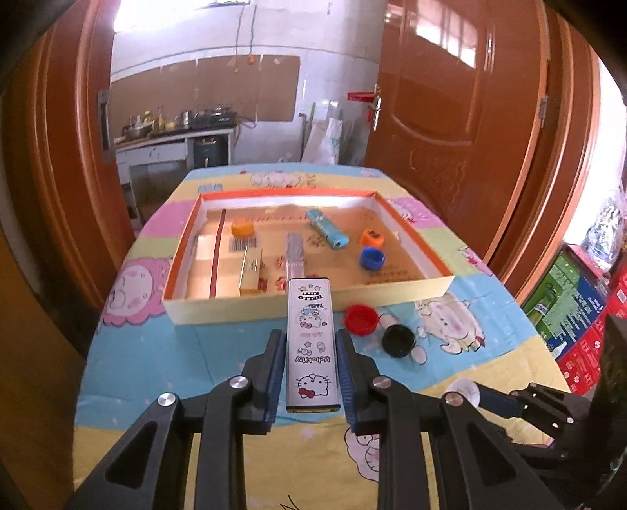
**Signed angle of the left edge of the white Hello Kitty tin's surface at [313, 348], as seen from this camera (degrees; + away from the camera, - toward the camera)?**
-3

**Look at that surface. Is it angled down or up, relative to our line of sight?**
up

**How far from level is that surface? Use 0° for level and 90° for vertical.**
9°

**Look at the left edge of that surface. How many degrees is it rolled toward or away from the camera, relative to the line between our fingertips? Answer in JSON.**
{"direction": "toward", "degrees": 1}

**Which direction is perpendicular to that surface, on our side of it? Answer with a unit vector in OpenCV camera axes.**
x=0.04, y=-0.71, z=-0.70

